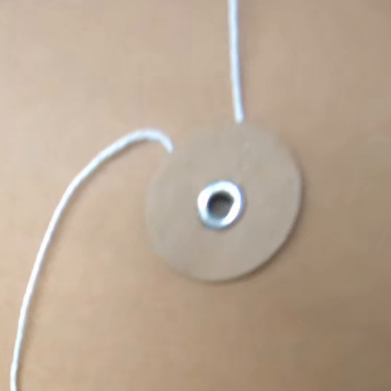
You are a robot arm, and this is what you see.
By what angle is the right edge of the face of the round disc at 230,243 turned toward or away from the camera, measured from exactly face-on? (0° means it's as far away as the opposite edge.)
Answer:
2 degrees toward.
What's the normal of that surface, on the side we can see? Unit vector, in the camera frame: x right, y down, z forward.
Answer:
(-0.10, -0.13, -0.99)
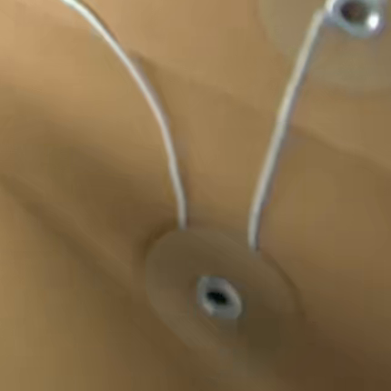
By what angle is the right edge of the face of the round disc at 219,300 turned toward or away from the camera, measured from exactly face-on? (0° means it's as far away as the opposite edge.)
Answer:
7 degrees toward.
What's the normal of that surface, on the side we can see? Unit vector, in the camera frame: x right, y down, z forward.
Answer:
(-0.09, 0.50, -0.86)
